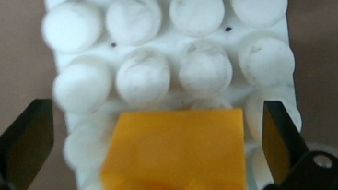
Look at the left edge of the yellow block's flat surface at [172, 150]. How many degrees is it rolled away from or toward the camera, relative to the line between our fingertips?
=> 4 degrees away.
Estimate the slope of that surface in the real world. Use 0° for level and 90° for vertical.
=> 75 degrees.
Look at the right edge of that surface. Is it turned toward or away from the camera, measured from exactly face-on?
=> Toward.
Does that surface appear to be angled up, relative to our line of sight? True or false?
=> True.
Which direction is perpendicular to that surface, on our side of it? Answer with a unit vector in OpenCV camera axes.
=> [-0.11, -0.78, -0.62]
